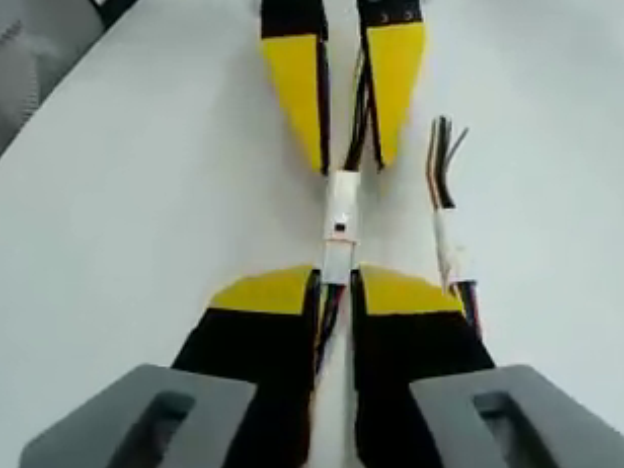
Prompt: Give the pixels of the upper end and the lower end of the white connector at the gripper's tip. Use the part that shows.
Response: (345, 170) and (337, 283)

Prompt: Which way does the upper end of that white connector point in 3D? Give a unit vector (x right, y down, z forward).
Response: x=0.10, y=-0.95, z=0.31

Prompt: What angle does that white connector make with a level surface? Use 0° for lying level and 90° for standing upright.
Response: 17 degrees

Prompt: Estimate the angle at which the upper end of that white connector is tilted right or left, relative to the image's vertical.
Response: right by 4 degrees

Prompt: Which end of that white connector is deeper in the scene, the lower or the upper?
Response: the upper end

